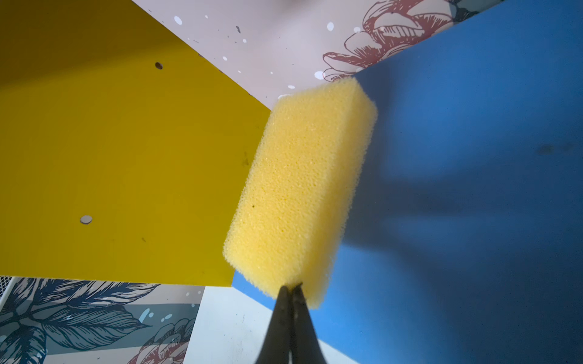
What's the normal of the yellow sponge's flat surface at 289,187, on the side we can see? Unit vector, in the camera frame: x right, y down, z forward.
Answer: x=-0.59, y=-0.33, z=-0.74
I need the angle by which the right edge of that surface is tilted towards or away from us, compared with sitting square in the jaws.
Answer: 37 deg towards
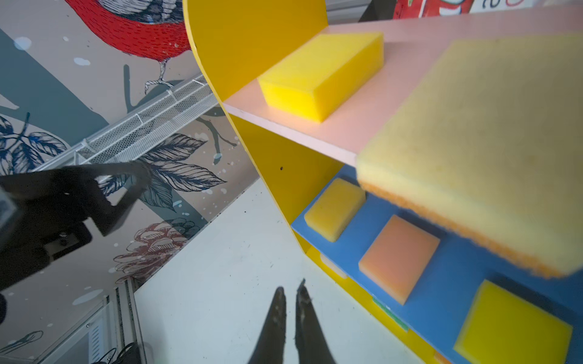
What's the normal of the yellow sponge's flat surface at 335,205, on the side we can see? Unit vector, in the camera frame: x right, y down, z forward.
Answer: x=-0.31, y=-0.65, z=-0.70
